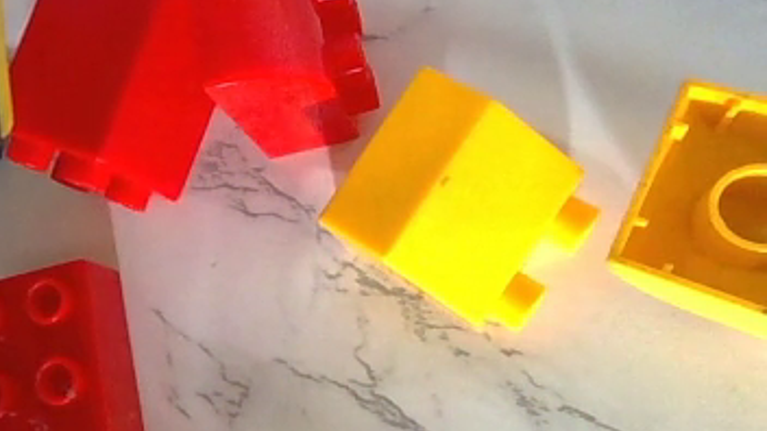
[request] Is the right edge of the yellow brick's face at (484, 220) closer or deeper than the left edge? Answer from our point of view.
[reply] Deeper
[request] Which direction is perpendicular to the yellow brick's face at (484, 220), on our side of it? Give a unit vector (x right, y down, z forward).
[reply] [0.53, 0.25, -0.81]
